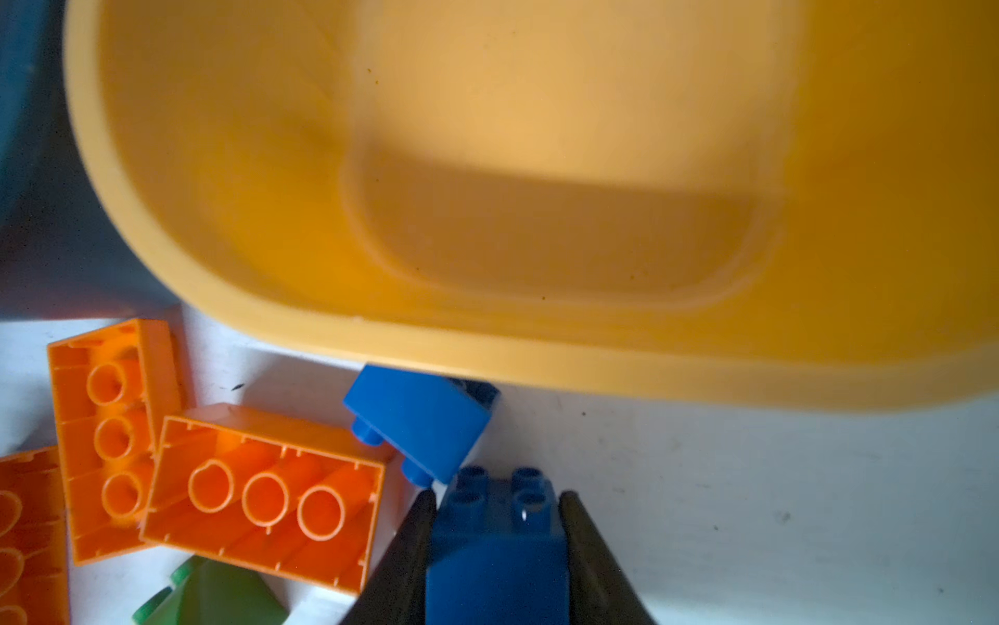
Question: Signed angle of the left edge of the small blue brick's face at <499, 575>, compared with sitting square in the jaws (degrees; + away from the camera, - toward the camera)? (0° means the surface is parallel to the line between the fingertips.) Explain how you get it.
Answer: Normal (right, down, forward): (-0.02, -0.18, -0.98)
Line between the fingertips: (1.00, 0.00, 0.01)
Result: 2

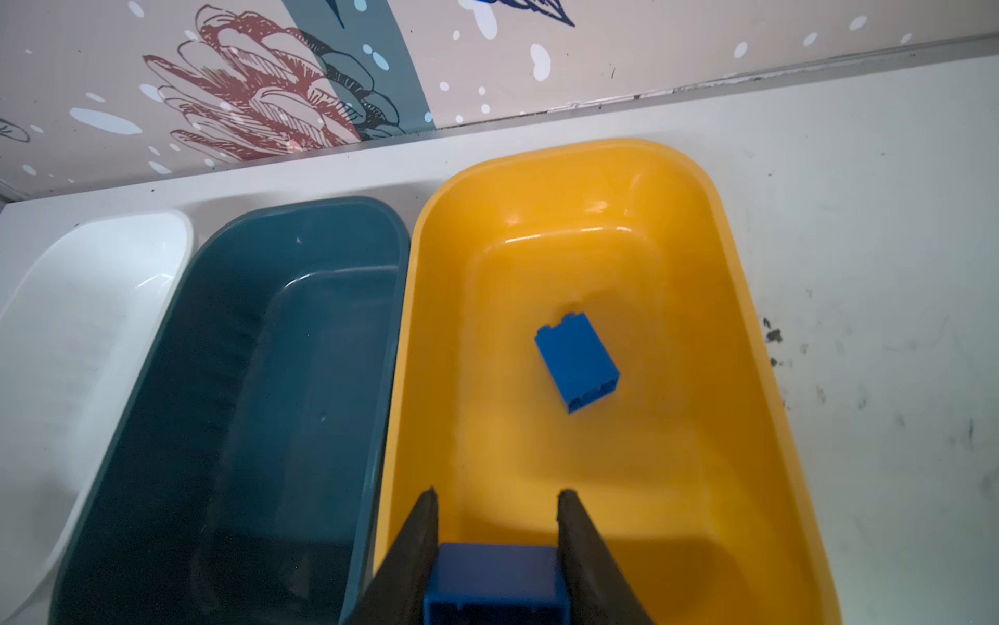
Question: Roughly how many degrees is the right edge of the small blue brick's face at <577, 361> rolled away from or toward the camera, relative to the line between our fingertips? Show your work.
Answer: Normal (right, down, forward): (-0.22, -0.40, -0.89)
Line between the fingertips: (1.00, 0.00, 0.01)
Result: Toward the camera by 13 degrees

